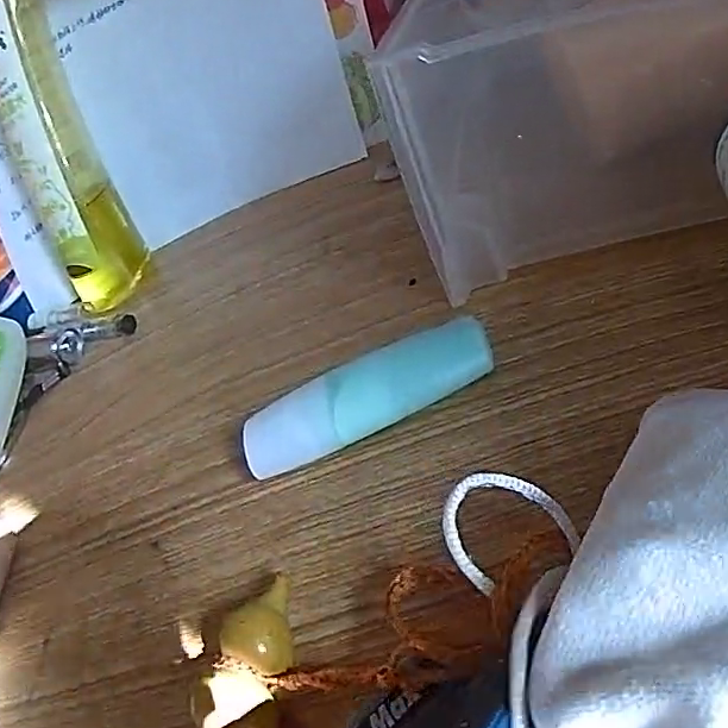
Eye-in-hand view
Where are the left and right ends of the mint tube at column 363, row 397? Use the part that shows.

column 241, row 462 and column 489, row 337

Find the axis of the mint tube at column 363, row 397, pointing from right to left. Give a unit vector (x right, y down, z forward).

x=-0.90, y=0.41, z=0.13

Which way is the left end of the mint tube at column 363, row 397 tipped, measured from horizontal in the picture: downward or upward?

Down.

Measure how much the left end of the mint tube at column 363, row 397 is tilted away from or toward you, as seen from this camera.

9 degrees away.

